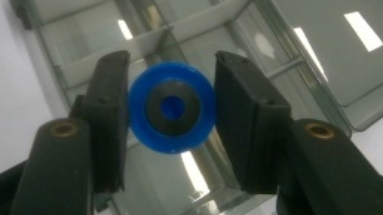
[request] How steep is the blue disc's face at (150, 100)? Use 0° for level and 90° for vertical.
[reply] 19°
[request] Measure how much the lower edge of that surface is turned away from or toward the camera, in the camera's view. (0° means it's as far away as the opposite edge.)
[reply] Away by 5°
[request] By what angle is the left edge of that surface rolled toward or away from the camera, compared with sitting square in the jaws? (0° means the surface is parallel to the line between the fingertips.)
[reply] Away by 5°
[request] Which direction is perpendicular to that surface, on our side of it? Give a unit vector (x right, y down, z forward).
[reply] x=0.08, y=0.11, z=-0.99
